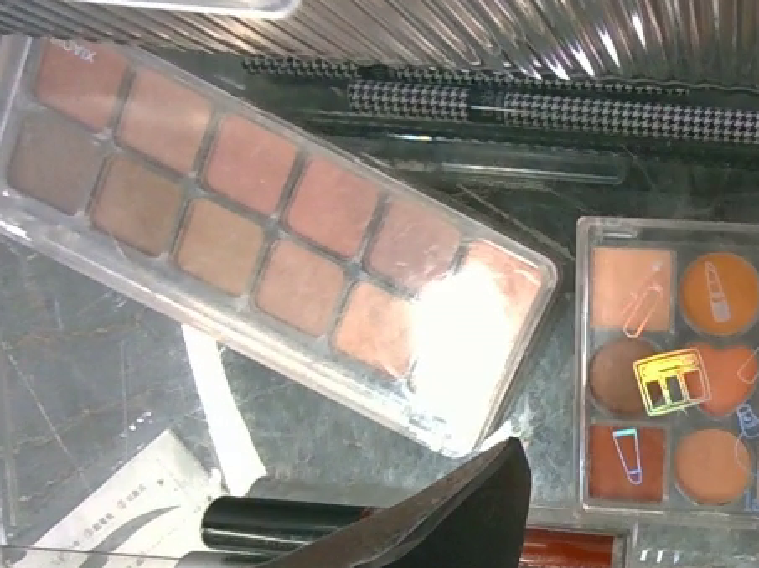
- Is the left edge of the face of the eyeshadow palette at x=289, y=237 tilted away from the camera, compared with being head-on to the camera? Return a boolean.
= true
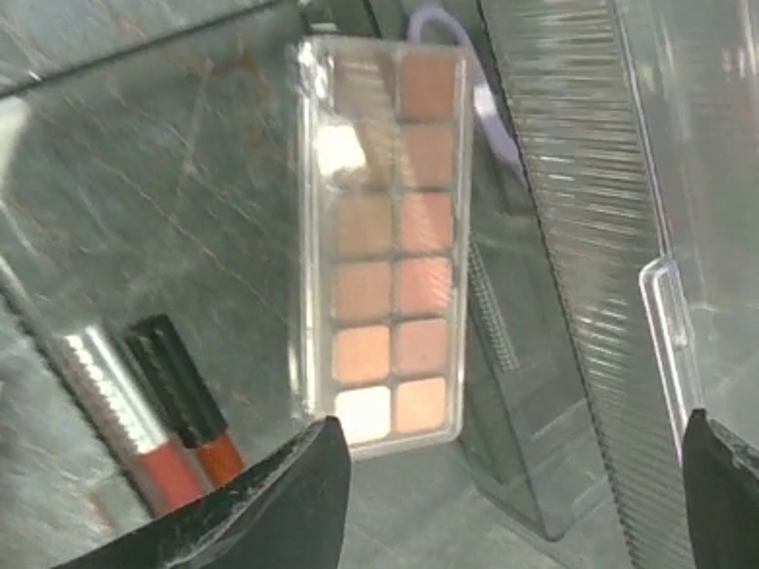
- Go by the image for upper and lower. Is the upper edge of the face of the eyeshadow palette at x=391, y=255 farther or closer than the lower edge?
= closer
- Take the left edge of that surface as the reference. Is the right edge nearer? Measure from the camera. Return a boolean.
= false
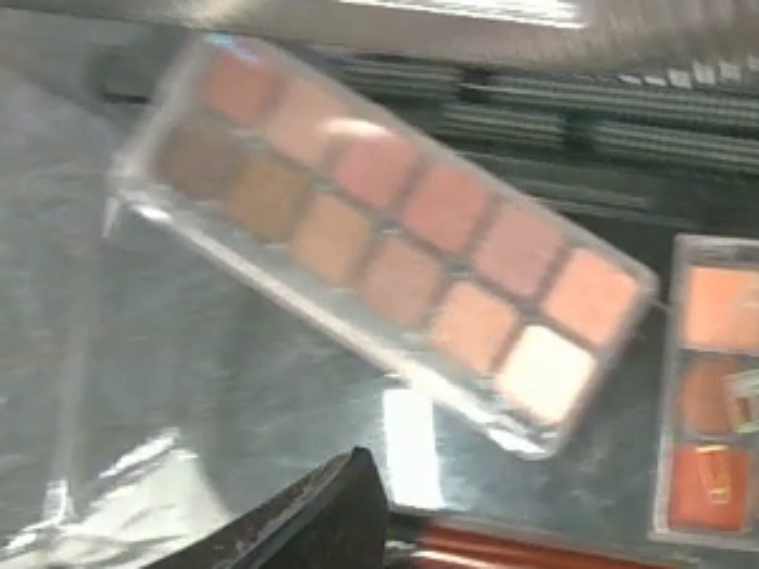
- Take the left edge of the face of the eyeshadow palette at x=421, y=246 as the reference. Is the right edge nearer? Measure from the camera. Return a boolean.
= true
